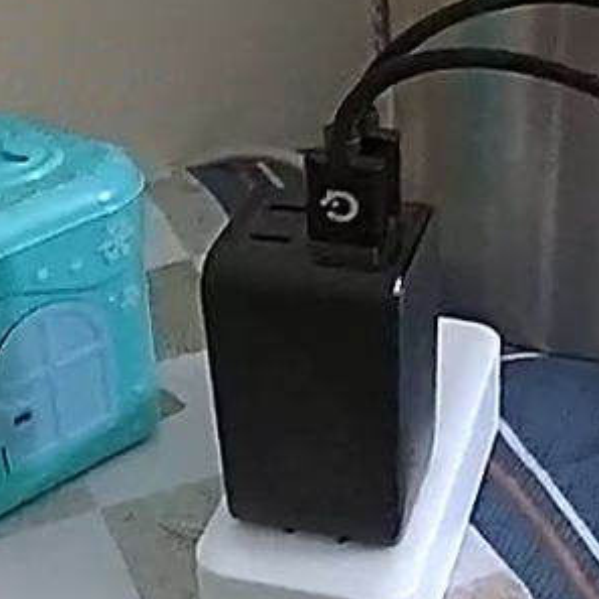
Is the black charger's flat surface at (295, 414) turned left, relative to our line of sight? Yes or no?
Yes.

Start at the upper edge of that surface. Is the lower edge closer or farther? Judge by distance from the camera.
Farther.

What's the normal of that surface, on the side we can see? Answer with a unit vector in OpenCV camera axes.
[-0.24, 0.51, -0.83]

